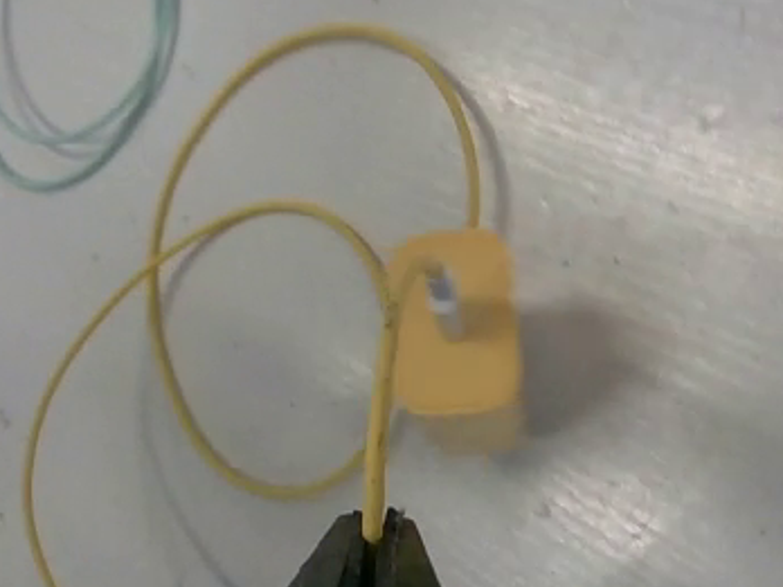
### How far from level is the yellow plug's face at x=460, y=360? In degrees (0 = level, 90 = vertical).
29°.

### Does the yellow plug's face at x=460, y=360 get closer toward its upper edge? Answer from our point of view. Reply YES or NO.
NO

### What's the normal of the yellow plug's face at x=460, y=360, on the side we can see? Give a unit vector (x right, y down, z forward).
(-0.14, -0.37, -0.92)

